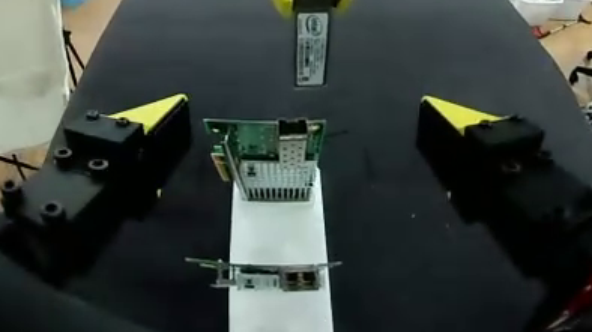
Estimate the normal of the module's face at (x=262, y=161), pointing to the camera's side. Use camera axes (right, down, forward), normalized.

x=0.02, y=0.89, z=-0.46

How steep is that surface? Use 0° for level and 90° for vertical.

85°.

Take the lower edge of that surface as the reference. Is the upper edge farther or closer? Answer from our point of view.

Closer.

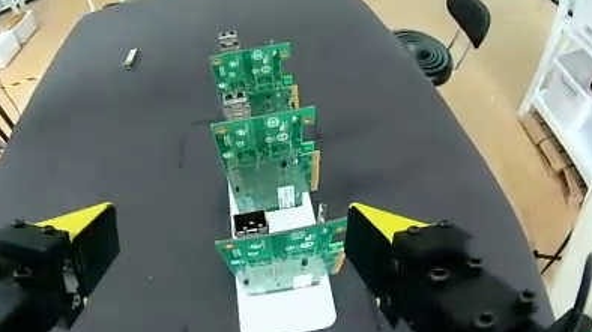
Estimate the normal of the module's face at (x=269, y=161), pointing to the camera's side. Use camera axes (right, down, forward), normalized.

x=0.18, y=0.79, z=-0.59

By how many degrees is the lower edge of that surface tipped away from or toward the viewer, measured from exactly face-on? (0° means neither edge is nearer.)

Away from the viewer by 52°.

